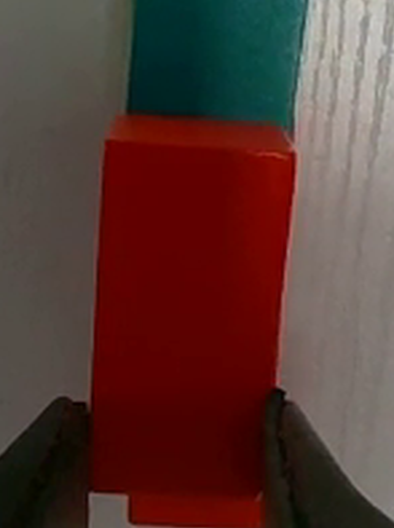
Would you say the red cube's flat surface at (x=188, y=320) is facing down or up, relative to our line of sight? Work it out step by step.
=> Normal (right, down, forward): x=0.00, y=0.26, z=-0.97
Result: Down
